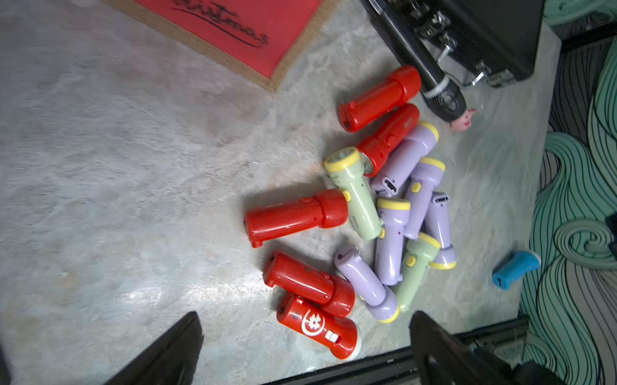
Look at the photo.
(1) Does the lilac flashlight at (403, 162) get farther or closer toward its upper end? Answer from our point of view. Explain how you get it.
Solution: Ends: upper (430, 124); lower (378, 195)
Axis, lower to upper (right, down, forward): (0.63, -0.76, 0.15)
Result: Farther.
